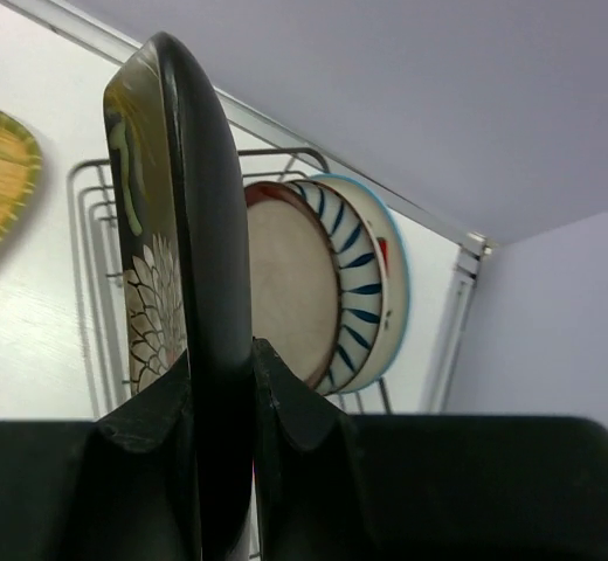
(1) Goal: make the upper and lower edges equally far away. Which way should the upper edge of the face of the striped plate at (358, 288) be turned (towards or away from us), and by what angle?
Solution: Turn it 5° away from us.
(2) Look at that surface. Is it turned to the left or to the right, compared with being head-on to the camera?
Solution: Left.
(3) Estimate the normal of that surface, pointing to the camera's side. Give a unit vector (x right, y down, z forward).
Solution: x=-0.74, y=0.05, z=-0.67
